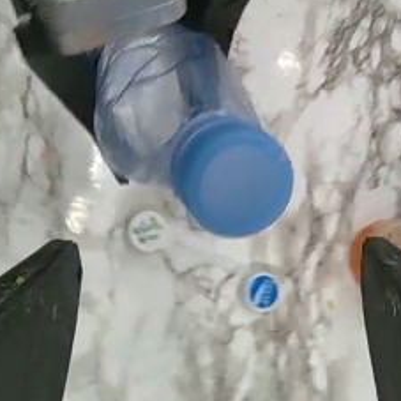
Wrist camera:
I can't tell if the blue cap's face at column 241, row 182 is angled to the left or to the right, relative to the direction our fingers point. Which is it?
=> Right.
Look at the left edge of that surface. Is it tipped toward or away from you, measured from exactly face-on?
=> Toward.
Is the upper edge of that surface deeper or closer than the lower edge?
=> Closer.
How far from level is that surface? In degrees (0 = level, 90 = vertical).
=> 24°.
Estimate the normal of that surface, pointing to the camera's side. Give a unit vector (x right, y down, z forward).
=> [0.27, 0.33, -0.91]
